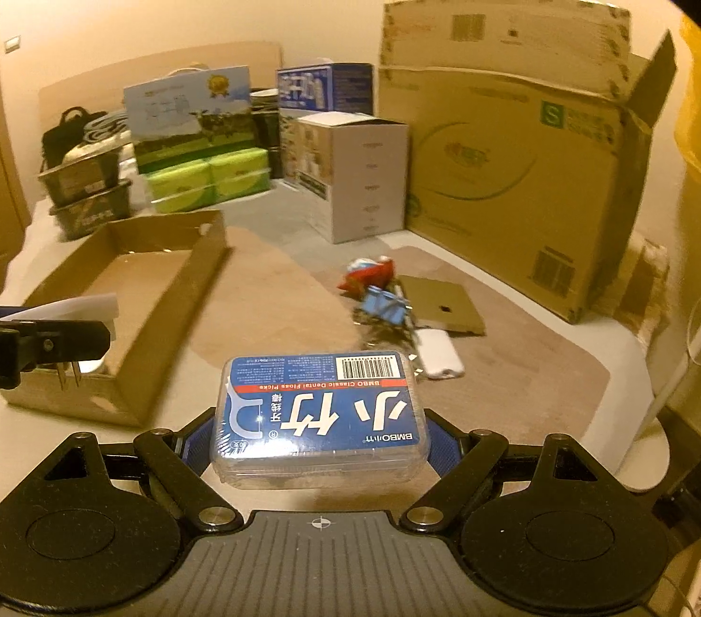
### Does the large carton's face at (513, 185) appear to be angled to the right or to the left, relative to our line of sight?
left

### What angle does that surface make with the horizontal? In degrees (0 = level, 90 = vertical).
90 degrees

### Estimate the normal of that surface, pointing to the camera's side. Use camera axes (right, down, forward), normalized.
[-0.81, 0.34, -0.48]

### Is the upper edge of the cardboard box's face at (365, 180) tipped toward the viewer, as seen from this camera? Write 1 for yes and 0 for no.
1

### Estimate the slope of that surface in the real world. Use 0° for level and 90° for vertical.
89 degrees

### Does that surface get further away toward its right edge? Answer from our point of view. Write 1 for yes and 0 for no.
1

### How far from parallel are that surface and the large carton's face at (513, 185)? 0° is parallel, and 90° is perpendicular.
82 degrees

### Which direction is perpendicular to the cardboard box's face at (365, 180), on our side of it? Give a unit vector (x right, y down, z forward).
[0.48, 0.52, -0.71]

